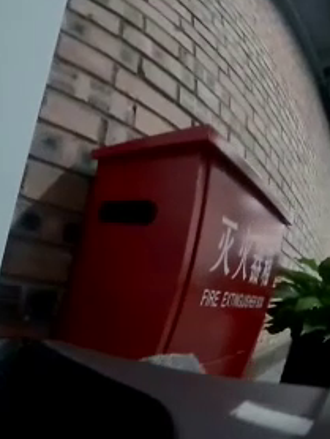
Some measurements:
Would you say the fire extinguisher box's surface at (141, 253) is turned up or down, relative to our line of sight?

up

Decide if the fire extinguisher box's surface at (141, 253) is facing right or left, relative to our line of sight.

left

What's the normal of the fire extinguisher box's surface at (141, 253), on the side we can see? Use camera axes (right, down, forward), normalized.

x=-0.60, y=-0.22, z=-0.77

